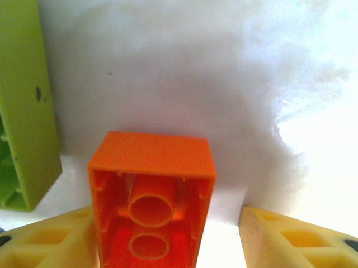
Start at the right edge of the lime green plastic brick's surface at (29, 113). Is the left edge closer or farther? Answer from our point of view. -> Closer.
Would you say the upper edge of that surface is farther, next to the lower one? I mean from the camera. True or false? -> False.
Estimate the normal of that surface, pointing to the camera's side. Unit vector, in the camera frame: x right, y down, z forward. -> (0.99, 0.14, 0.04)
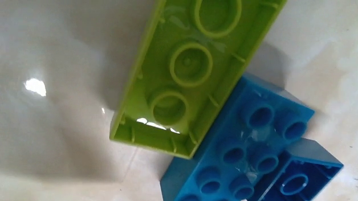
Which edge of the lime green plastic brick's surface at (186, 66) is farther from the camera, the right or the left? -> The right edge.
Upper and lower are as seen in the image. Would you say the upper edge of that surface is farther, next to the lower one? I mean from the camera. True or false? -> False.
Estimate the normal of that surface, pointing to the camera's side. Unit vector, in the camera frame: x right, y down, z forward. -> (0.17, 0.44, -0.88)
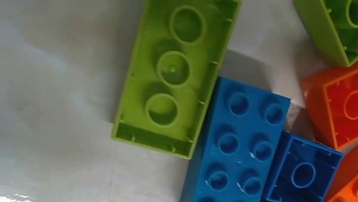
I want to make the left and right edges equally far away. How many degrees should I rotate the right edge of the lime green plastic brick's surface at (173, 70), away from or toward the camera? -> Turn it toward the camera by 11°.
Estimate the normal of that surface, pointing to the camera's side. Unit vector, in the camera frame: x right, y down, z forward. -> (0.20, 0.15, -0.97)
